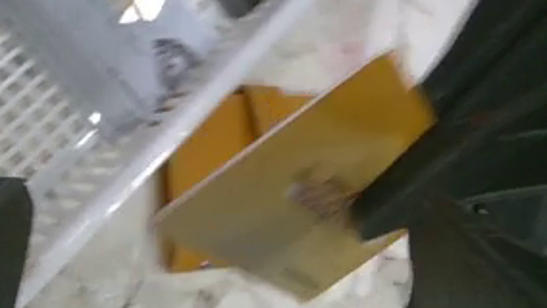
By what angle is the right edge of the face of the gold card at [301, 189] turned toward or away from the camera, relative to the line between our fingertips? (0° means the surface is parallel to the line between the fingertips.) away from the camera by 26 degrees
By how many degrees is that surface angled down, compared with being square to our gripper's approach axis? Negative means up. 1
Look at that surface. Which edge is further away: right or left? the right edge
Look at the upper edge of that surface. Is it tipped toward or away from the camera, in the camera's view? toward the camera
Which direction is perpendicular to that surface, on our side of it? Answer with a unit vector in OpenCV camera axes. (0.47, 0.72, -0.51)
